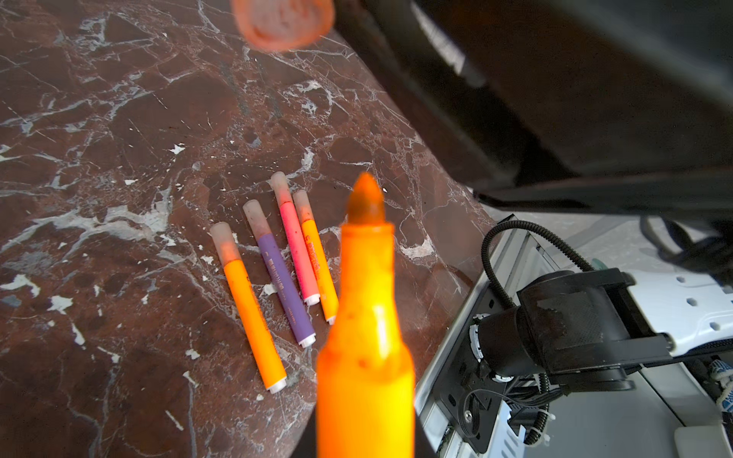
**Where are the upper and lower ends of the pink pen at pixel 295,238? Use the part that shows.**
278,171 and 312,305

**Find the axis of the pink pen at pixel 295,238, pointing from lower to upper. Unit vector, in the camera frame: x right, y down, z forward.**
(-0.34, -0.87, 0.36)

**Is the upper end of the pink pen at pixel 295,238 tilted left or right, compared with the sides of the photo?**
Left.

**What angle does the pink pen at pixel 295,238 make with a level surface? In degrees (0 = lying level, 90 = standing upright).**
0 degrees.

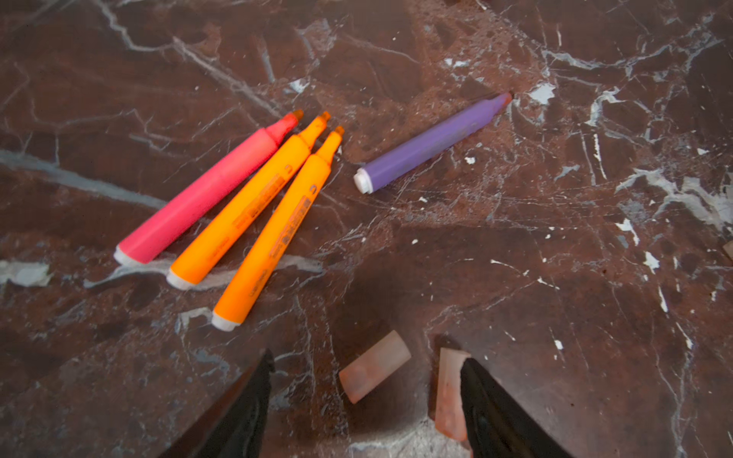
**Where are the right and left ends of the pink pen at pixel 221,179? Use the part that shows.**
302,111 and 120,263

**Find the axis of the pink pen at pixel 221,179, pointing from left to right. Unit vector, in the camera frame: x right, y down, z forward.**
(0.68, -0.69, 0.25)

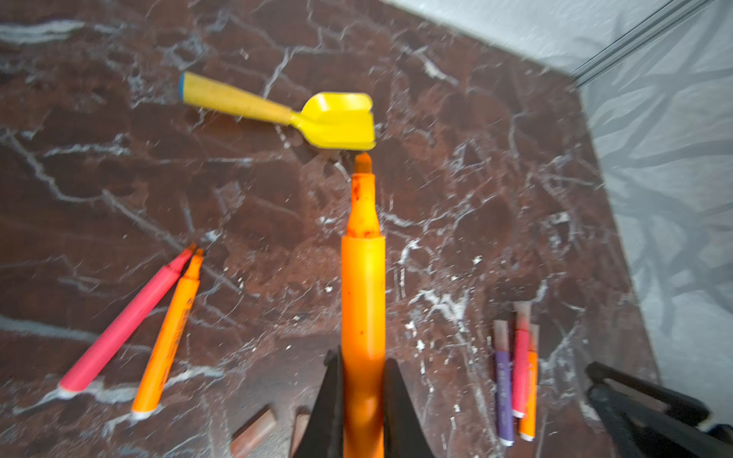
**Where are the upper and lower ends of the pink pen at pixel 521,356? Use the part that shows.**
524,301 and 518,418

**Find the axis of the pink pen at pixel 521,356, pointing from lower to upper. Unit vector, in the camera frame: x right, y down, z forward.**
(0.28, -0.89, 0.37)

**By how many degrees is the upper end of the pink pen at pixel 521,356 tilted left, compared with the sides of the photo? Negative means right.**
-3

